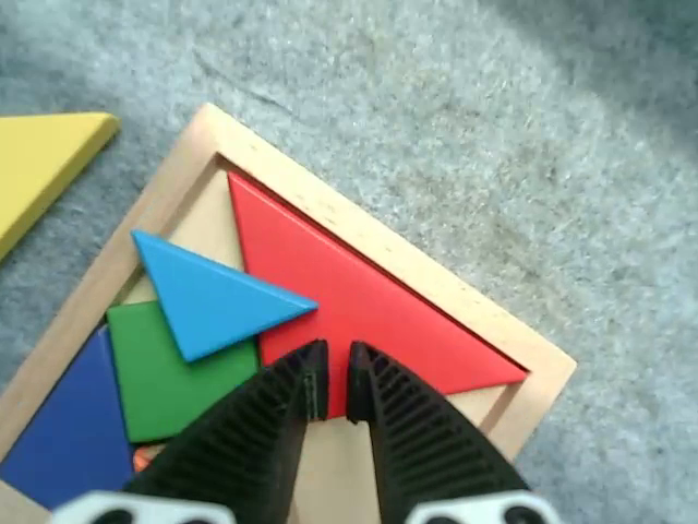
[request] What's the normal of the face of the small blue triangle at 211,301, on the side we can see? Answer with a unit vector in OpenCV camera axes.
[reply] x=0.02, y=-0.05, z=-1.00
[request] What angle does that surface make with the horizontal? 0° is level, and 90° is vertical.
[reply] 4°
